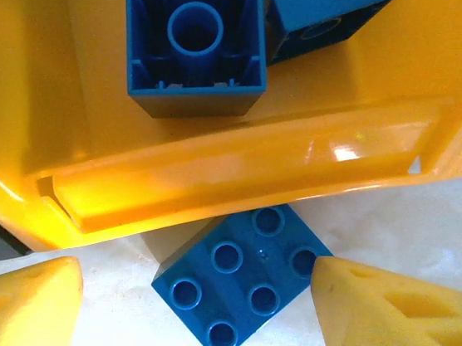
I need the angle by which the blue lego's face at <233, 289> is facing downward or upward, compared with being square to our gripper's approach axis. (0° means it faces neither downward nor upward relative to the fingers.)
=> 32 degrees upward
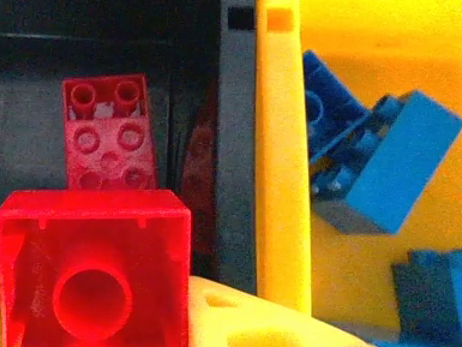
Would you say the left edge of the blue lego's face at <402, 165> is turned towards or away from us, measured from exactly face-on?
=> towards us
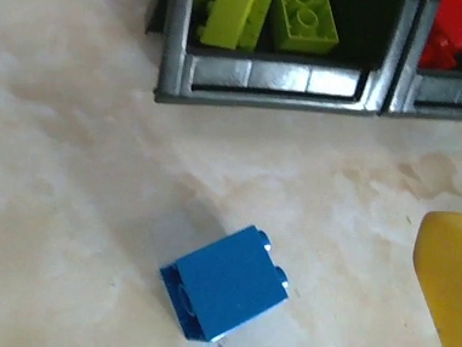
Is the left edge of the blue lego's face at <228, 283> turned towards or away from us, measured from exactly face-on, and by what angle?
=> 17 degrees towards us
